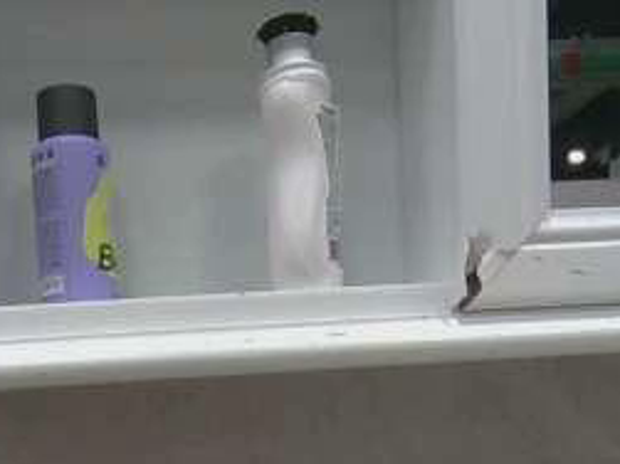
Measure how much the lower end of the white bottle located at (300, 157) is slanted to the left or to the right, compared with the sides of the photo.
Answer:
right by 5 degrees
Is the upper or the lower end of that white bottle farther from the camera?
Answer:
upper
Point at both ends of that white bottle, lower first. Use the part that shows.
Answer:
(311, 288) and (288, 13)
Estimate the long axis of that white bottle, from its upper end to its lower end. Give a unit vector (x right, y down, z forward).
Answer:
[0.11, 0.96, -0.27]
